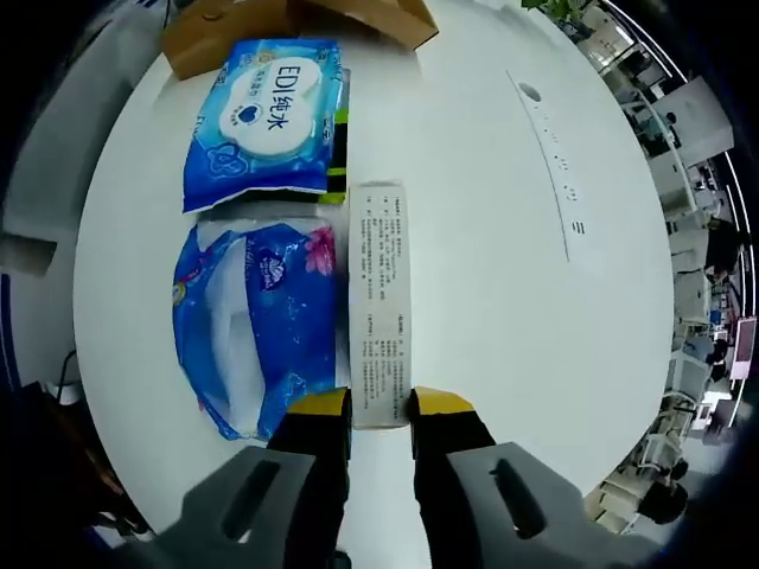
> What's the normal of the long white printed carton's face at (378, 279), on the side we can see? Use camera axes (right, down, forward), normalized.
[0.03, -0.03, -1.00]
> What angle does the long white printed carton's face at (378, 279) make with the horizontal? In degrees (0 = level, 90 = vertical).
8 degrees
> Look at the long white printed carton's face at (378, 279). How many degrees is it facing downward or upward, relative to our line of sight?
up by 3 degrees
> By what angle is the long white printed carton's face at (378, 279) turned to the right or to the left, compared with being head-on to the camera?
right by 1 degree
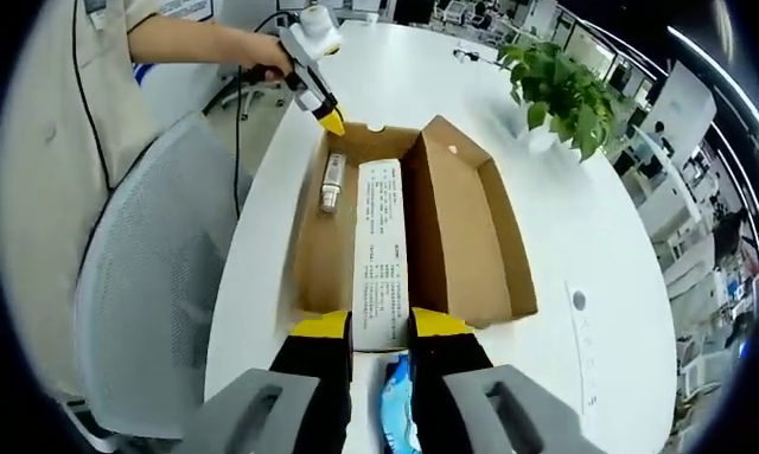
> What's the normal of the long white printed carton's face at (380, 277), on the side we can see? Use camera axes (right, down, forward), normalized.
[-0.04, -0.54, -0.84]
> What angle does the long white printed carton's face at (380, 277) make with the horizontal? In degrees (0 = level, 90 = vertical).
10 degrees
